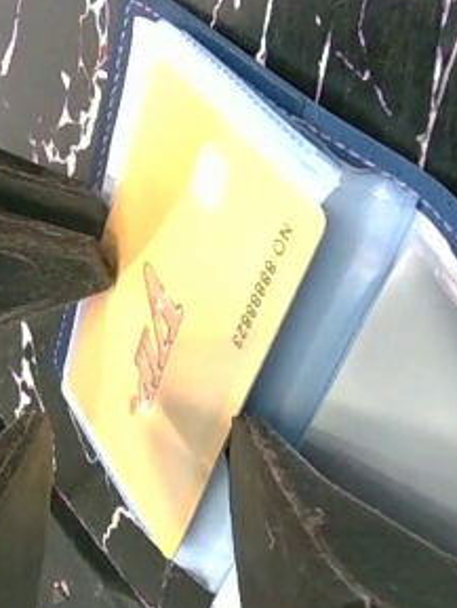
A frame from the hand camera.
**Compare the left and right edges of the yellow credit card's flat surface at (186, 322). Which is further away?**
left

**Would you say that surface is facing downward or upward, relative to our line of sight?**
down

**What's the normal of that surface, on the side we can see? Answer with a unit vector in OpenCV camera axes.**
x=-0.79, y=0.11, z=-0.61

